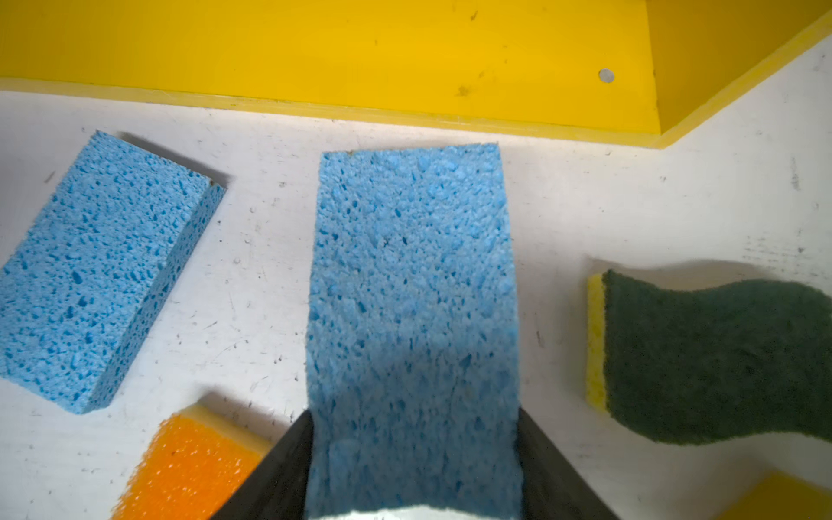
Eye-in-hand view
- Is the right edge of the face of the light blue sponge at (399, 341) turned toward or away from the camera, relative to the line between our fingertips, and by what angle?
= 3° toward
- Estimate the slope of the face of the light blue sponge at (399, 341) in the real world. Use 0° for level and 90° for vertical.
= 9°
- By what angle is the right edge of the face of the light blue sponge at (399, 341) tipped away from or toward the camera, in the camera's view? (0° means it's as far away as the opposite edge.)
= 5° toward
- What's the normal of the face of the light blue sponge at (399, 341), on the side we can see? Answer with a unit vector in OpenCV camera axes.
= (-0.04, -0.35, -0.93)
